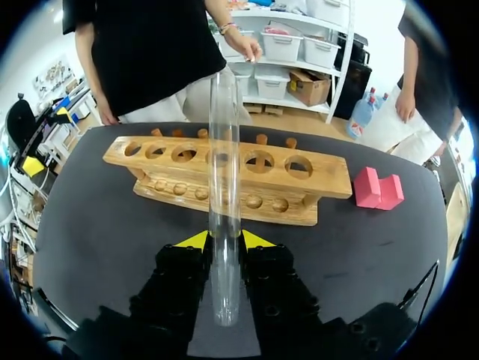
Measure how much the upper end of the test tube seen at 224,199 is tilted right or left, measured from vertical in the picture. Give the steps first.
Ends: upper 225,71; lower 226,325
Result: 0 deg
